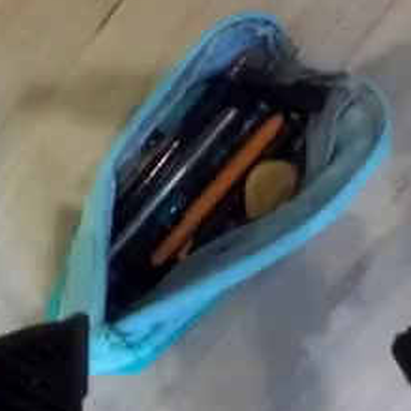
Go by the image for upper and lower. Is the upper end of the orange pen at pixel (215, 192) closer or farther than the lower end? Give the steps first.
Ends: upper (281, 114); lower (153, 264)
Axis, lower to upper (right, down, forward): [0.64, -0.76, 0.15]
Result: farther

